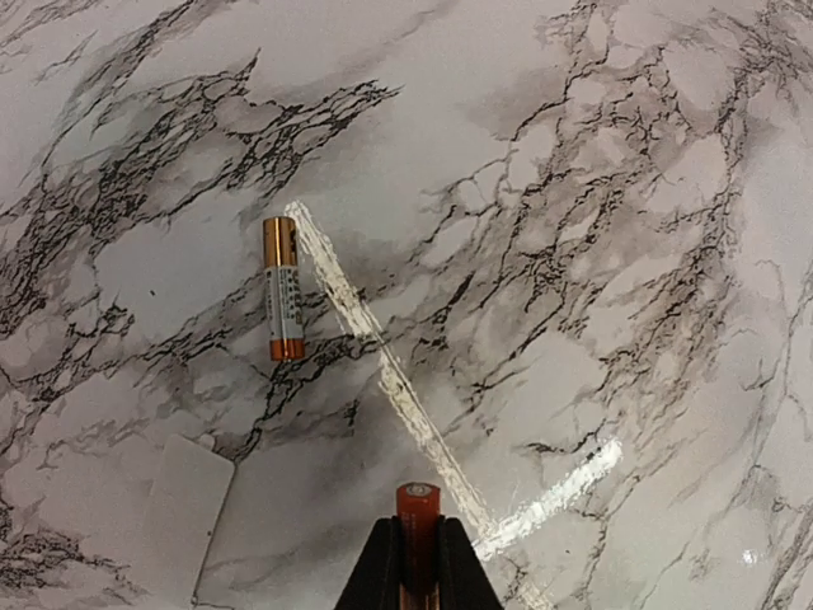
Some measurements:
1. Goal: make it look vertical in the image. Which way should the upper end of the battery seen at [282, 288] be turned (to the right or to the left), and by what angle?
turn it 4° right
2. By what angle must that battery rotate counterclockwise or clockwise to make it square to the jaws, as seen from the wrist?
turn it 7° CW
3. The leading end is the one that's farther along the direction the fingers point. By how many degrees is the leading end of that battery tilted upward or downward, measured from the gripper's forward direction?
60° up
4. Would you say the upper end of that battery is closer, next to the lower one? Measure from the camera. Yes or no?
no
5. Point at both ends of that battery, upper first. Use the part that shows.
[278, 216] and [289, 360]
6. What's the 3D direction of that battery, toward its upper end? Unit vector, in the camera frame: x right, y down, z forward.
x=-0.12, y=-0.98, z=0.12
